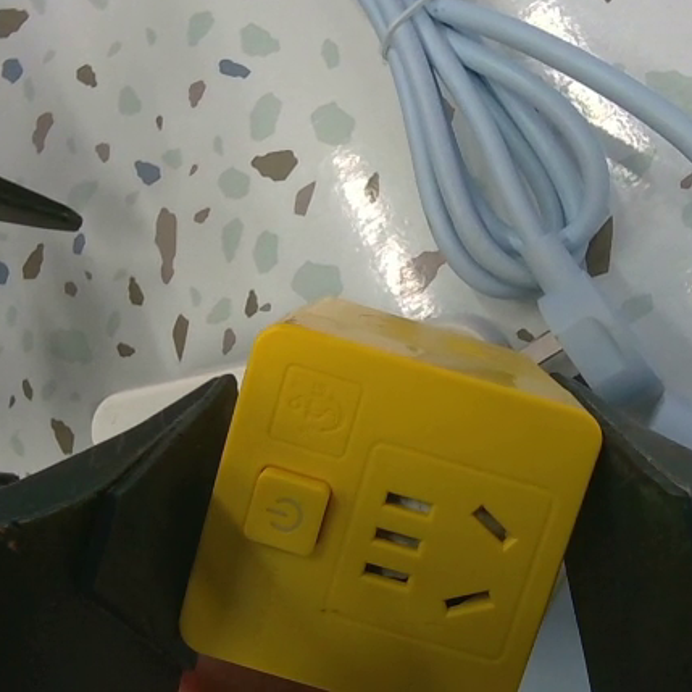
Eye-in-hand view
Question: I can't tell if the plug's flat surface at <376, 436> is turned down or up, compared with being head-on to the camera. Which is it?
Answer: Down

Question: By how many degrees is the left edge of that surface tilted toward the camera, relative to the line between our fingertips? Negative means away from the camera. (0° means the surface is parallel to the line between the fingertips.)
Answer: -1

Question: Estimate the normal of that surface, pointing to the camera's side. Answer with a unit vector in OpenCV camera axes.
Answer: x=-0.09, y=0.10, z=-0.99

